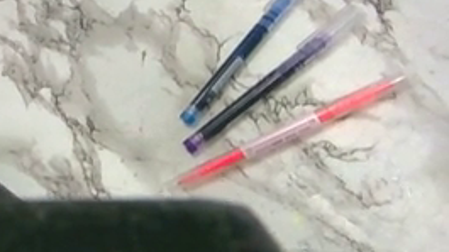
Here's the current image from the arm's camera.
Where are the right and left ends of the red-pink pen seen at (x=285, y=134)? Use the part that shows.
(x=404, y=79) and (x=179, y=184)
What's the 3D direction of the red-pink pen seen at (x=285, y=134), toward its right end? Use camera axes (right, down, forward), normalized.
[0.88, -0.48, -0.05]
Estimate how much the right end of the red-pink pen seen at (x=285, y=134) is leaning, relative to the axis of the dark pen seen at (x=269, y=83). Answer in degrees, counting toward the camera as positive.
6
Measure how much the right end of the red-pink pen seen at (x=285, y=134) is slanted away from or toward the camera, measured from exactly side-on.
0 deg
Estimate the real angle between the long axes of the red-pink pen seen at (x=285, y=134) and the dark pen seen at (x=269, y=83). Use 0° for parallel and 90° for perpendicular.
14 deg
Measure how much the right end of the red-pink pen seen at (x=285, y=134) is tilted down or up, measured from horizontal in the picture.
25 deg up
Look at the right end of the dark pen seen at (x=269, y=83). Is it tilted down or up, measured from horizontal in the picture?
up
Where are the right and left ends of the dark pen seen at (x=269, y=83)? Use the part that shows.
(x=358, y=11) and (x=187, y=149)
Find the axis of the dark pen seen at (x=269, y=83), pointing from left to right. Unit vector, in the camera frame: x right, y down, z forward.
[0.75, -0.66, 0.06]
